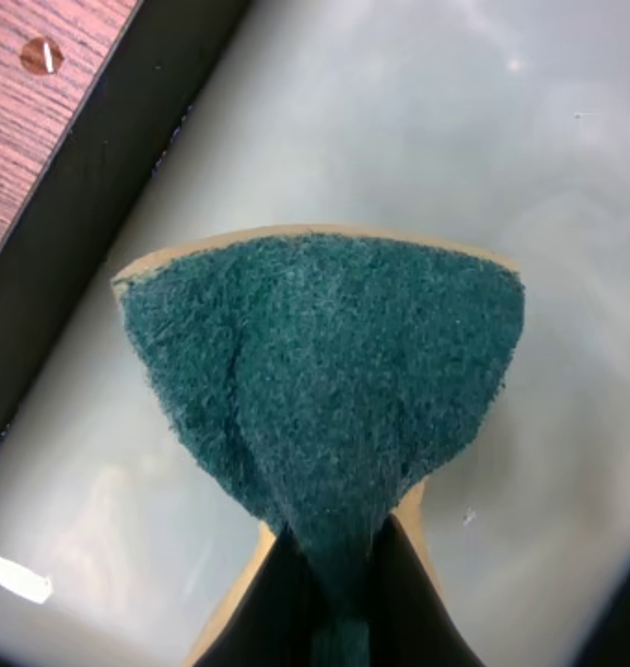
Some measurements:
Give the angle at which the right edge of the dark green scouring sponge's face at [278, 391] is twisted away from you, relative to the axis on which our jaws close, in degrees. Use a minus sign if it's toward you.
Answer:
1
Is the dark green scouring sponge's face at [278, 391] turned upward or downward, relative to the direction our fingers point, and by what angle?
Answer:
25 degrees up
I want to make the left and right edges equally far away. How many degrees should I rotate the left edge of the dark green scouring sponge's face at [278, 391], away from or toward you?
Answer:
Turn it 5 degrees toward me
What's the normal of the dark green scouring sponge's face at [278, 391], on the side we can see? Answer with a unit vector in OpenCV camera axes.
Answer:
(-0.03, 0.02, -1.00)
